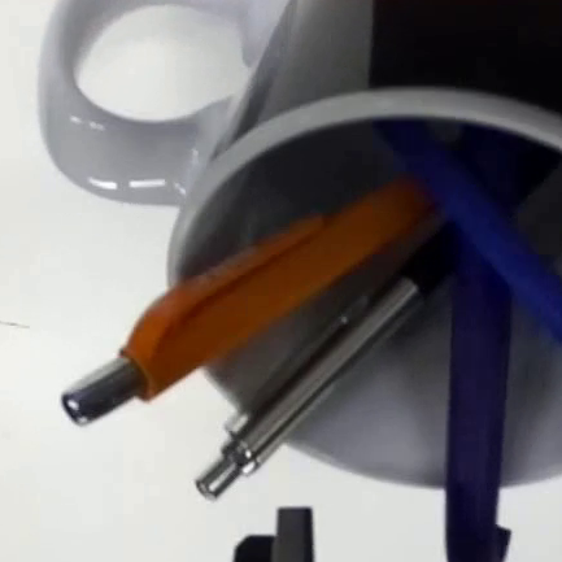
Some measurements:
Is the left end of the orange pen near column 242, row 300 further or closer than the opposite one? closer
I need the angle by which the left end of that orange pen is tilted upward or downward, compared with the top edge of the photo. downward by 32 degrees
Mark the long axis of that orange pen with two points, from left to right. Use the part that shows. column 65, row 410 and column 422, row 188
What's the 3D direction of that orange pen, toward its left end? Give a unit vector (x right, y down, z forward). (-0.74, 0.46, -0.49)
